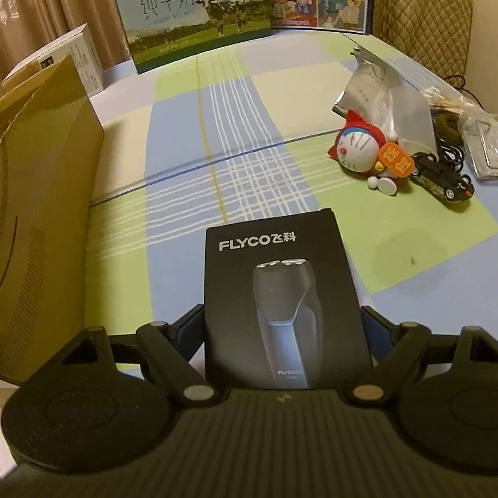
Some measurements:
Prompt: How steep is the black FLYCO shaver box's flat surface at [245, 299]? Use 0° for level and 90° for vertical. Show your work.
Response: Normal (right, down, forward): (-0.16, -0.52, -0.84)
Up: (-0.15, -0.51, -0.84)
Result: 1°

